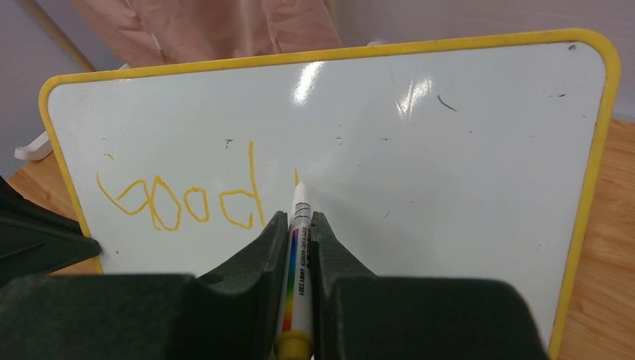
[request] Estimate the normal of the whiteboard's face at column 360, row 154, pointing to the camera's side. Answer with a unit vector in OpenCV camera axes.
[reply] [-0.16, 0.32, -0.93]
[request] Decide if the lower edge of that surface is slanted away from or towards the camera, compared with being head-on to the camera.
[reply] away
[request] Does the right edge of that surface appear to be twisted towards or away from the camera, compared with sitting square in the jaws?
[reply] towards
